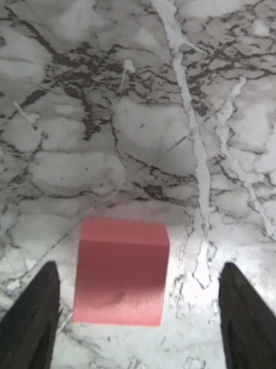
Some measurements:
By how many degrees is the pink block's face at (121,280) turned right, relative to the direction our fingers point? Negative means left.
3
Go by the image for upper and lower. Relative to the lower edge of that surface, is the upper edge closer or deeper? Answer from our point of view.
Closer.
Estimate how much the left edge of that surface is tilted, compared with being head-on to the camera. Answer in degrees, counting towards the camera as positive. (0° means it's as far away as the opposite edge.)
1
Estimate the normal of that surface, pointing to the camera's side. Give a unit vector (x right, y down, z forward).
x=0.07, y=0.35, z=-0.93
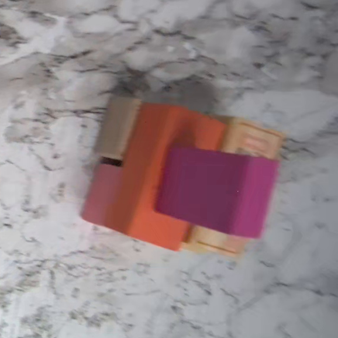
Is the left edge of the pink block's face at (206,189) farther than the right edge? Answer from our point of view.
Yes.
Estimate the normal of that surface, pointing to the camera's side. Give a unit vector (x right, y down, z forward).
x=-0.65, y=-0.12, z=-0.75
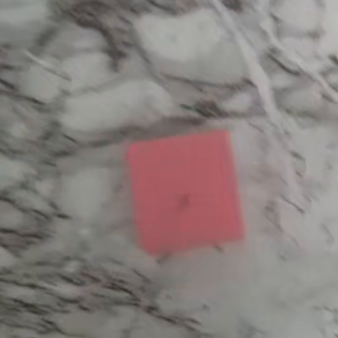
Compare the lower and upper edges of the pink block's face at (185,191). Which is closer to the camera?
Lower.
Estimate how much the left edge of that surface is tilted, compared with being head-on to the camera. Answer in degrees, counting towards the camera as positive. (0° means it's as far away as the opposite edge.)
-8
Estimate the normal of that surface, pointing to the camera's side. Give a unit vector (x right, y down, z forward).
x=-0.16, y=-0.26, z=-0.95
